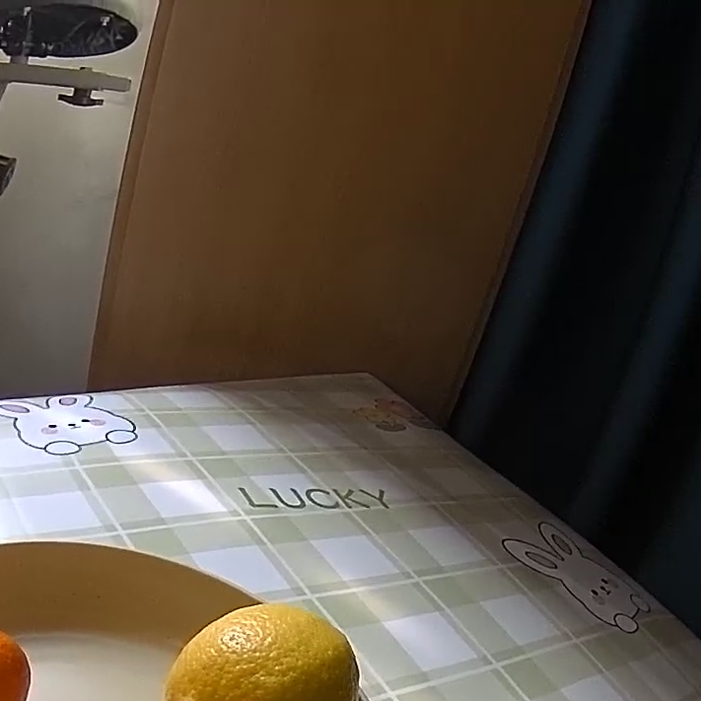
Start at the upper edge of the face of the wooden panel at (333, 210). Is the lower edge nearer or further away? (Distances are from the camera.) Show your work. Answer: Normal (right, down, forward): (0.16, 0.33, -0.93)
Result: Further away
